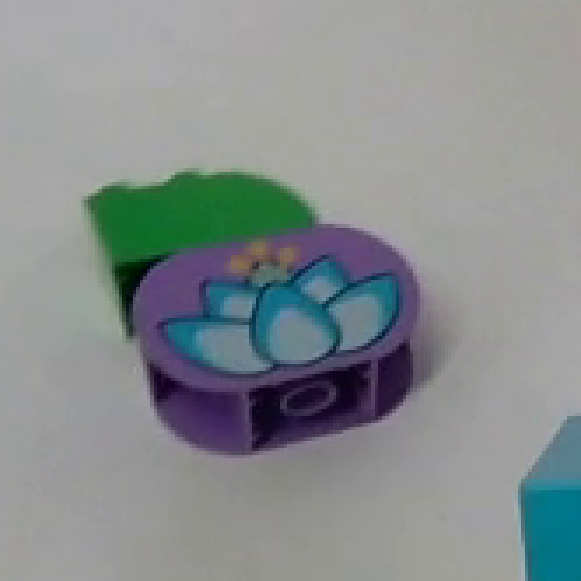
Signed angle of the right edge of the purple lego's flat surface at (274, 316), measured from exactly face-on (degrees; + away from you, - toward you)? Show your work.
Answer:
Normal (right, down, forward): x=0.01, y=-0.56, z=-0.83
Result: 0
